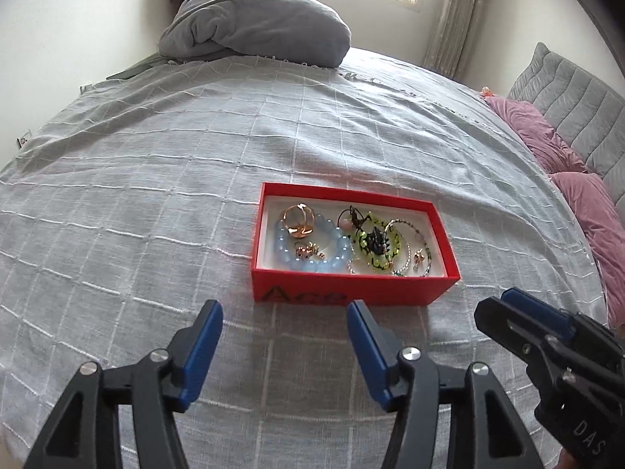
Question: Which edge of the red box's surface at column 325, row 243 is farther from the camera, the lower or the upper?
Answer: upper

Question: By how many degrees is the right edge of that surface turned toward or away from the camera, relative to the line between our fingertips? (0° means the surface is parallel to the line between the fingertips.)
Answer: 5 degrees away

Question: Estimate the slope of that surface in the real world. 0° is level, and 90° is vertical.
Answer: 3 degrees

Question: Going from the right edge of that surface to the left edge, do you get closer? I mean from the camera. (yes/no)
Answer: yes

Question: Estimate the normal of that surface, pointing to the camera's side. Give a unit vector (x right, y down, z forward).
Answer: (0.19, -0.55, -0.81)

